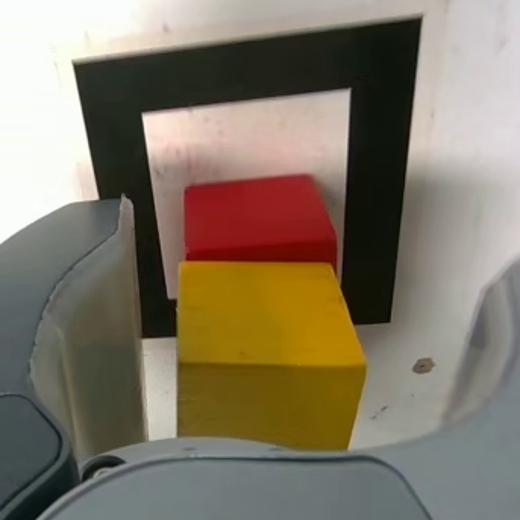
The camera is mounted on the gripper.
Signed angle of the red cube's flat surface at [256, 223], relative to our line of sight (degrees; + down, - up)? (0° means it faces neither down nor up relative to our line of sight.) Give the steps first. Normal (right, down, forward): (-0.03, -0.82, -0.57)
Result: -59
